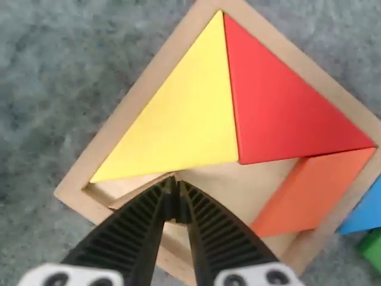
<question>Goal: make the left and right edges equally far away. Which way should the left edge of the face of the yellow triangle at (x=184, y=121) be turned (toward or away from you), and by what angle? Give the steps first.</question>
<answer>Normal (right, down, forward): x=0.06, y=0.10, z=-0.99
Result: turn it away from me by 2 degrees</answer>
